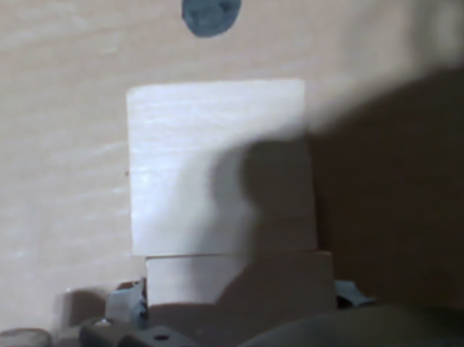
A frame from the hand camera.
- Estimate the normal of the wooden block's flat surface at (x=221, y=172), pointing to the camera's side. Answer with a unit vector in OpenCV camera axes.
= [0.08, -0.08, -0.99]
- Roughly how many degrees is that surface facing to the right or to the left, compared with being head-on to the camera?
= to the right by 4 degrees
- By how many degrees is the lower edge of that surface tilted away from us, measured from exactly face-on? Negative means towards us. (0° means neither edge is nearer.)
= -5
